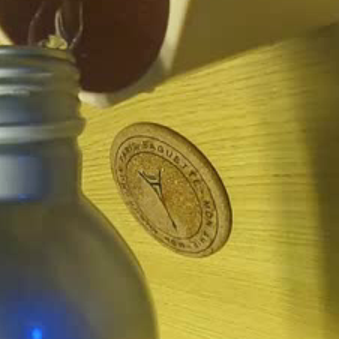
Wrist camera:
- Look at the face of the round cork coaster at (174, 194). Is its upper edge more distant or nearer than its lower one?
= nearer
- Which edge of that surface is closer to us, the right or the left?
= the right edge
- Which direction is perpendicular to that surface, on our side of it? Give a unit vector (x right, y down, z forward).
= (-0.69, 0.41, -0.60)
